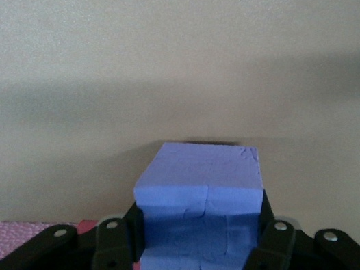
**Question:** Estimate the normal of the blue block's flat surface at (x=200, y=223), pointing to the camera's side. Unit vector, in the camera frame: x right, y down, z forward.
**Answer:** [-0.16, 0.32, -0.93]

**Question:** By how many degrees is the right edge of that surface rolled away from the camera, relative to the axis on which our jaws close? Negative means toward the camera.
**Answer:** -1

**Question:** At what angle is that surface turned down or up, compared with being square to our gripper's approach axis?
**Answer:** Down by 8°

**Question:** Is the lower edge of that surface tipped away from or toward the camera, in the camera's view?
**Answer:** Away

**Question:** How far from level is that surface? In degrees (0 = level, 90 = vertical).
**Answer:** 4°

